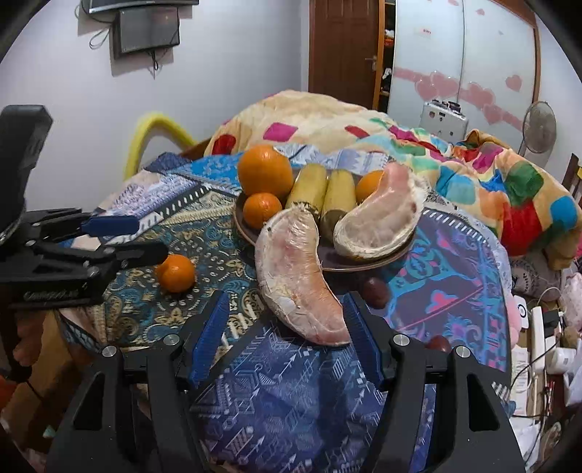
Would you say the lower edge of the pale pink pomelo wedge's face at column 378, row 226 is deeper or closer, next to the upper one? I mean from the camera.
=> closer
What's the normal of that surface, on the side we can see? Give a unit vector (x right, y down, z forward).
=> (-0.03, -0.25, -0.97)
